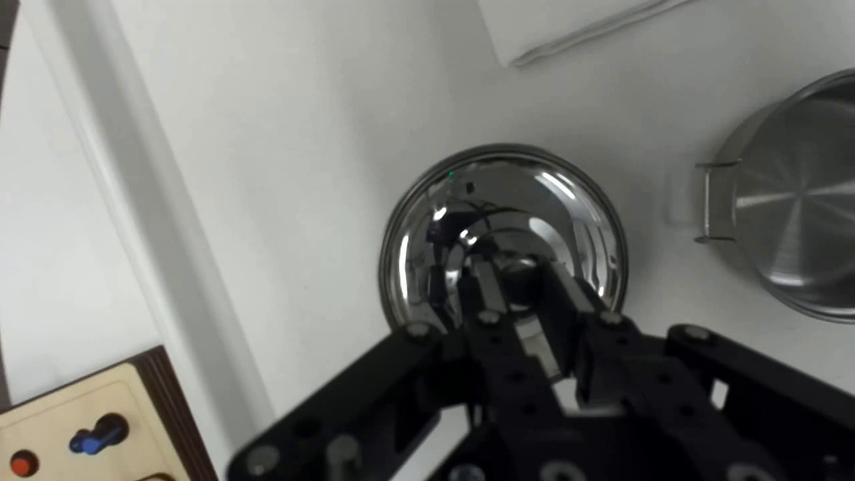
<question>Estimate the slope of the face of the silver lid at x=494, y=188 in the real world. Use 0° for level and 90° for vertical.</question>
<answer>11 degrees</answer>
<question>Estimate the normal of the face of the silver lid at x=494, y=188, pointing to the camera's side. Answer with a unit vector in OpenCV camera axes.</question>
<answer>(-0.05, -0.03, -1.00)</answer>
